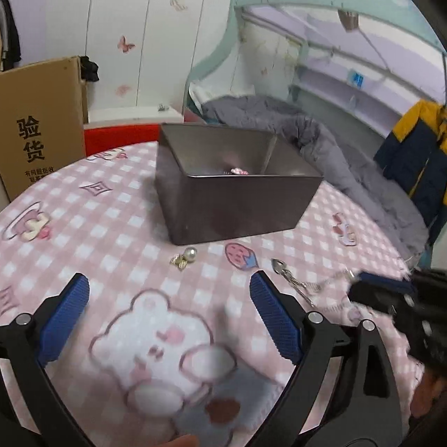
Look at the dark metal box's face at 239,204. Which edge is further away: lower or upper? lower
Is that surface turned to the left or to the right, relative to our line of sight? right
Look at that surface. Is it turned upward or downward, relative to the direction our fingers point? down
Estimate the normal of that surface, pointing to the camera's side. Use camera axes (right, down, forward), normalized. (0.38, 0.72, -0.58)
